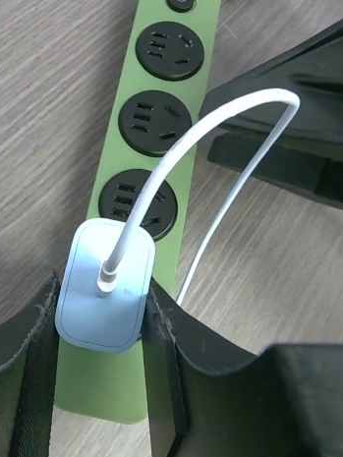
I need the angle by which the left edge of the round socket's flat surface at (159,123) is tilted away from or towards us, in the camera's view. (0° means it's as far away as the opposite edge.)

towards us by 16 deg

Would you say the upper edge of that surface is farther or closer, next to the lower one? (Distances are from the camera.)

farther

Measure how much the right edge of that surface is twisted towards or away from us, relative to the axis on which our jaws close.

away from us by 7 deg

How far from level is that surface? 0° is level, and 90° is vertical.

13 deg

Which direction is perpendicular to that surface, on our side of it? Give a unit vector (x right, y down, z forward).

[0.28, -0.29, -0.92]

